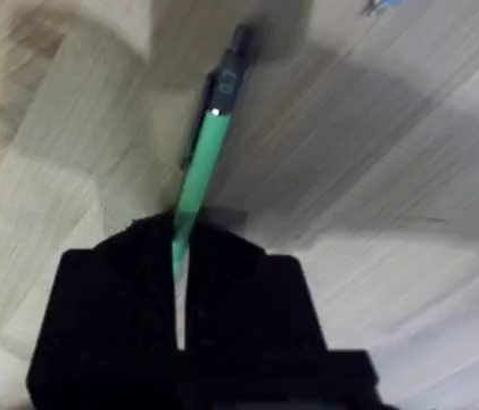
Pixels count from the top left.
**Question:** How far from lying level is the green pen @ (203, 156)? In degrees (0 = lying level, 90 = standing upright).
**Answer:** 2 degrees

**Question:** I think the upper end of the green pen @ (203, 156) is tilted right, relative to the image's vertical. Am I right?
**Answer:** yep

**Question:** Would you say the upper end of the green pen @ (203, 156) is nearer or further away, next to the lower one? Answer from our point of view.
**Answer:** nearer

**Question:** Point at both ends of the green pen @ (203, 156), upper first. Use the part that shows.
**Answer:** (240, 24) and (169, 278)

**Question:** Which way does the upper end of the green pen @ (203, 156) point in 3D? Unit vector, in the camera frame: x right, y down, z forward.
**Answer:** x=0.29, y=-0.82, z=-0.49

